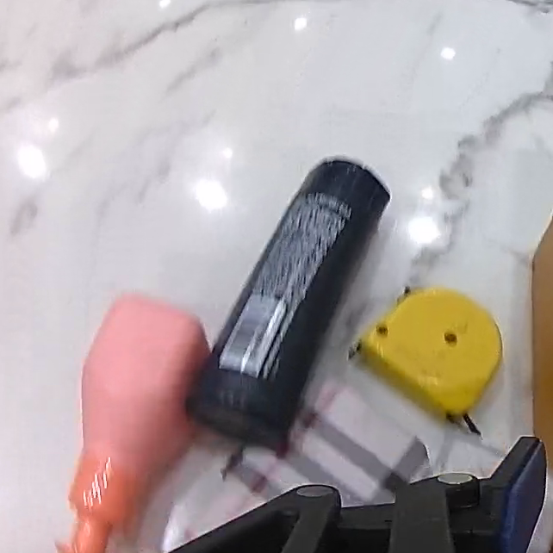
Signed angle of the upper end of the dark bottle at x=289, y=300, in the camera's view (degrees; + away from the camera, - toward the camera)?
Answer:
37
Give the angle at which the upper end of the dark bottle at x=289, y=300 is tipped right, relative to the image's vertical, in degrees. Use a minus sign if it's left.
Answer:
26
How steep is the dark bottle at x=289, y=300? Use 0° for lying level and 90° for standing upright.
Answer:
7°
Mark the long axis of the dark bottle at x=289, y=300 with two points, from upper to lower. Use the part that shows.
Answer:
x=361, y=165 and x=228, y=439
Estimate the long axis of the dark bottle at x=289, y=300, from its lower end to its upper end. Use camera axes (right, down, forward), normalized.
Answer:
x=0.39, y=-0.71, z=0.59
